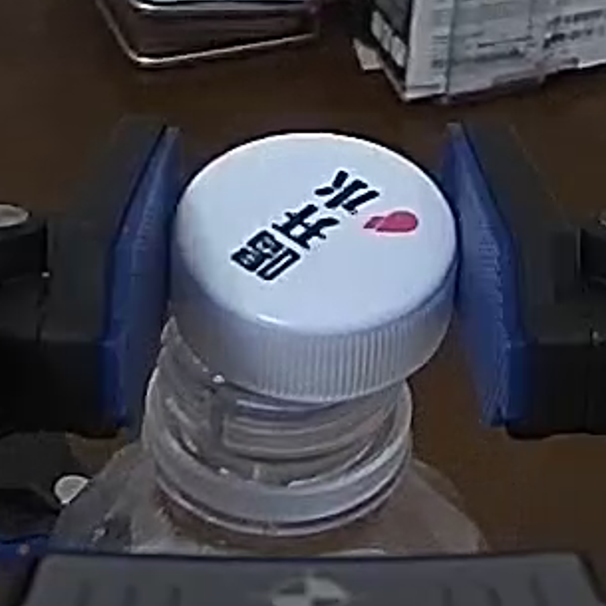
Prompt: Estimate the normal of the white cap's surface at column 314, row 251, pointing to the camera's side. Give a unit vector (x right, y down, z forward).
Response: [-0.04, -0.58, -0.82]

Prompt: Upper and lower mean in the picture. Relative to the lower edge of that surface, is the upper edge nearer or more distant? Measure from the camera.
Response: more distant

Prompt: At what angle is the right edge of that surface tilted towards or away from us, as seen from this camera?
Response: towards by 2 degrees

